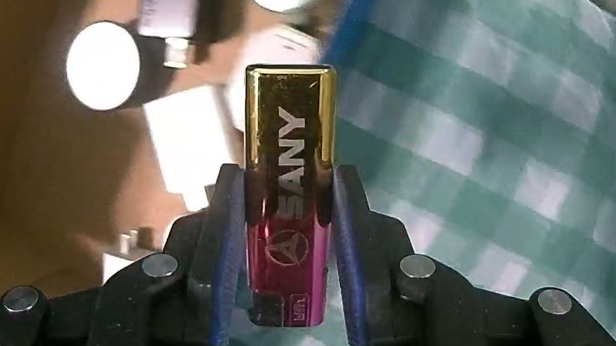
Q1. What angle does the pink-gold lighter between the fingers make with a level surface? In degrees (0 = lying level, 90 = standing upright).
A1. 7°

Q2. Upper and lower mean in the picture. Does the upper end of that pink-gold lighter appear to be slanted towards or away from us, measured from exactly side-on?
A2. towards

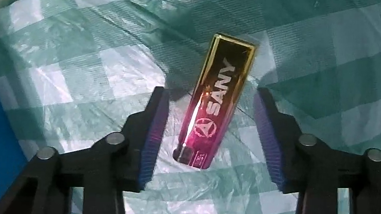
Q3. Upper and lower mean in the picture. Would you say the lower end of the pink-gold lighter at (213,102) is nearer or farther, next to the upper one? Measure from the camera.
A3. farther

